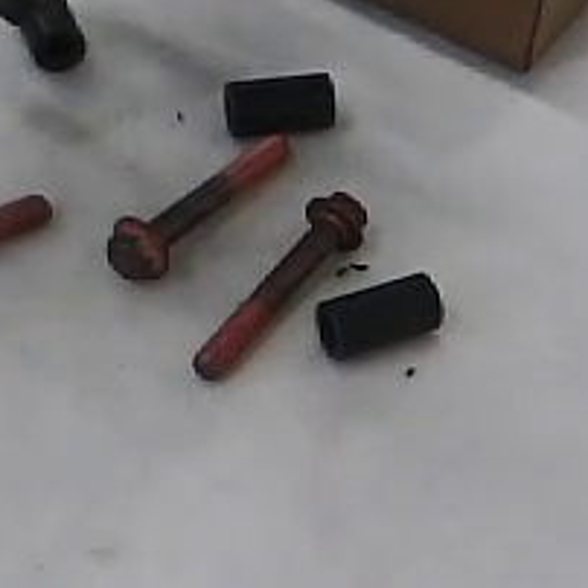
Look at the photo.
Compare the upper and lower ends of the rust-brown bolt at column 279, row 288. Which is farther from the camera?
The upper end.

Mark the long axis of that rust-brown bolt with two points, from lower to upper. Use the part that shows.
column 202, row 377 and column 356, row 199

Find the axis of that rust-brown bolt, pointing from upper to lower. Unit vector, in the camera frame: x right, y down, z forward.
[-0.56, 0.65, -0.51]

